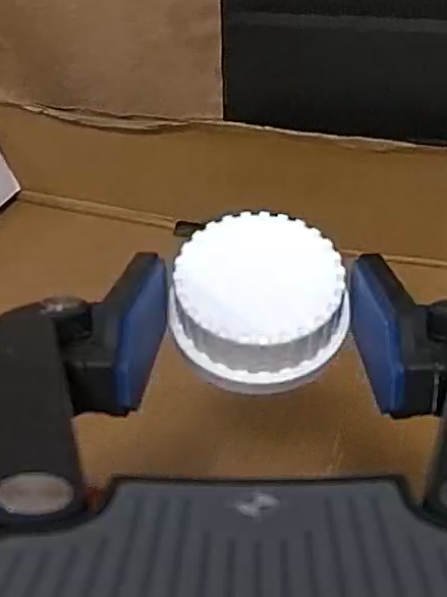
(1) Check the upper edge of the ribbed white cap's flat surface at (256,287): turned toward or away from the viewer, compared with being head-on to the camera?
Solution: away
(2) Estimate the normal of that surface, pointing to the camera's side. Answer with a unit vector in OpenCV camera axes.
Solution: (-0.01, -0.64, -0.77)
